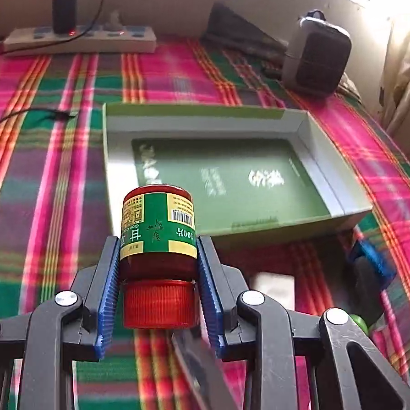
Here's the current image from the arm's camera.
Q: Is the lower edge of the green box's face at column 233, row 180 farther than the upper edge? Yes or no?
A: no
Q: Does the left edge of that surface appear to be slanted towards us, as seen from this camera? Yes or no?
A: yes
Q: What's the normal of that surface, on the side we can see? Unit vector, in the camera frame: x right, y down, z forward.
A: [0.26, -0.58, -0.77]
